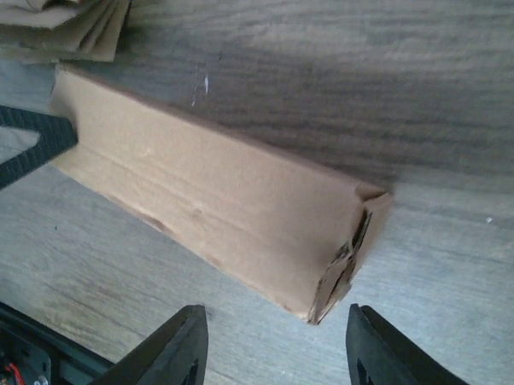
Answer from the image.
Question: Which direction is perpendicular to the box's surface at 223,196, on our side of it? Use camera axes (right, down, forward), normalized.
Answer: x=-0.45, y=-0.06, z=-0.89

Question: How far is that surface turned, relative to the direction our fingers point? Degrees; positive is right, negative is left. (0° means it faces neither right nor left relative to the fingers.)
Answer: -26

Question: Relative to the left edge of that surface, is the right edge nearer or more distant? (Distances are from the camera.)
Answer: nearer

